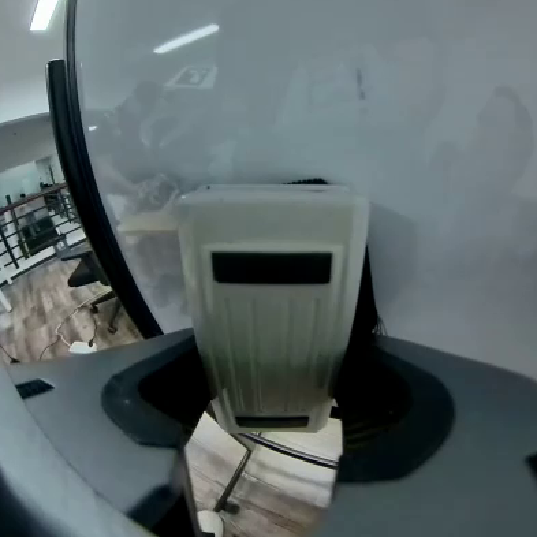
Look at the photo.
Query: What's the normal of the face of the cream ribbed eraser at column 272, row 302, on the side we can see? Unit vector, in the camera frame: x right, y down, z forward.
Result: [-0.01, 0.42, -0.91]
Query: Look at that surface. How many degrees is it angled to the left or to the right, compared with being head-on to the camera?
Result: 0°
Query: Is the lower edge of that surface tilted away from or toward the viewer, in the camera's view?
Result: away
